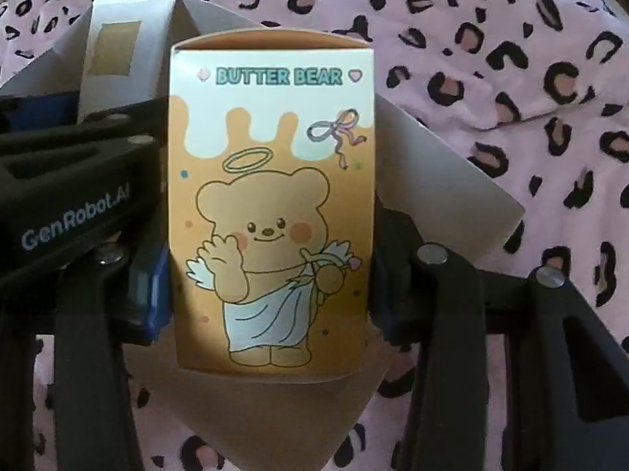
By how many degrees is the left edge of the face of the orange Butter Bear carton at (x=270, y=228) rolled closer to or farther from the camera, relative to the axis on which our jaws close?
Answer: farther by 3°
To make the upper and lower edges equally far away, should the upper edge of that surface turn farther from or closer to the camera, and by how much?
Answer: turn it farther from the camera by 11°
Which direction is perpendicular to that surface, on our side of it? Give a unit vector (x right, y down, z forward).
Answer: (0.06, 0.21, -0.98)
